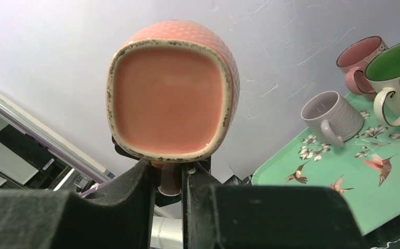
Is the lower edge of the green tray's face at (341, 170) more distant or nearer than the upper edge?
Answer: Nearer
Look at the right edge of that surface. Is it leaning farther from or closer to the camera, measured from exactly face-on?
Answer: Closer to the camera
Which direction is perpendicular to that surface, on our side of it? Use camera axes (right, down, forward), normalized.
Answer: (-0.72, -0.63, -0.28)
